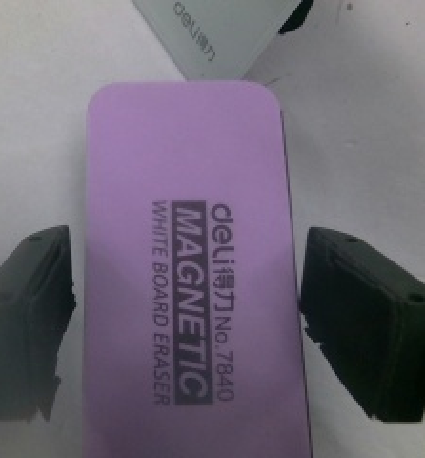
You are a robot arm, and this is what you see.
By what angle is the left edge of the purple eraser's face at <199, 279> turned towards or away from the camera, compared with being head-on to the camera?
towards by 6 degrees
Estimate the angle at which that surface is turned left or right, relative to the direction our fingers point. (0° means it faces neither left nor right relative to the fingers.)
left by 1 degree
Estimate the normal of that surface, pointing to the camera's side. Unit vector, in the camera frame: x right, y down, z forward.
[0.13, -0.19, -0.97]
